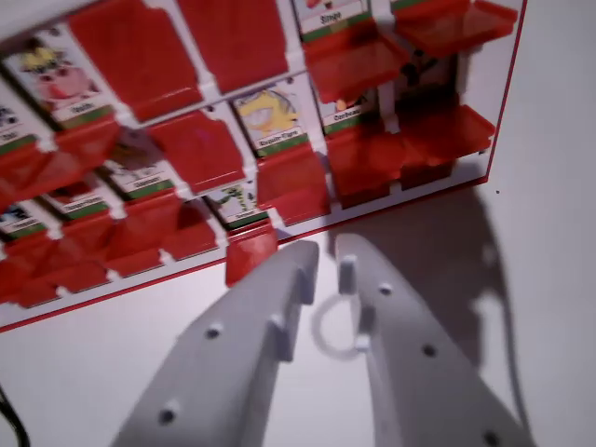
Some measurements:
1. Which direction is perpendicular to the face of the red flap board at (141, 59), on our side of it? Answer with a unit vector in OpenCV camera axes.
x=0.22, y=0.71, z=-0.67
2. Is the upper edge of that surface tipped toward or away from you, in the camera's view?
Toward me
